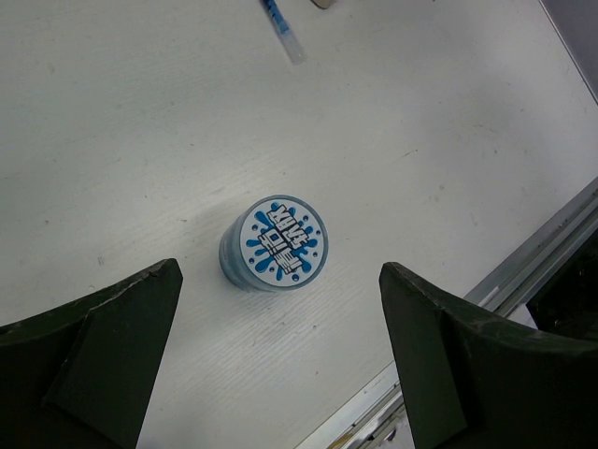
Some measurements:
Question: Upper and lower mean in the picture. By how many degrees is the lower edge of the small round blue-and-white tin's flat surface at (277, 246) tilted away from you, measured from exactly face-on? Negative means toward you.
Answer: -8

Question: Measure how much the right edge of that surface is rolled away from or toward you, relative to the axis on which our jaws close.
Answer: away by 21°

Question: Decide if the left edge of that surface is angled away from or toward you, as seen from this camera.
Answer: toward

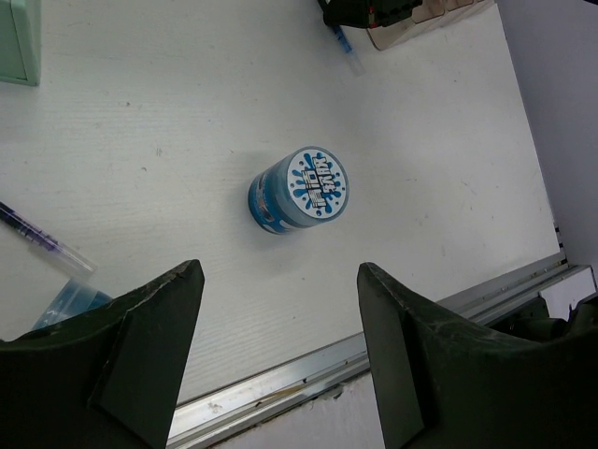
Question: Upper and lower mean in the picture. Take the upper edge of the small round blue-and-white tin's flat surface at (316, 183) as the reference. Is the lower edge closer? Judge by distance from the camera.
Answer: yes

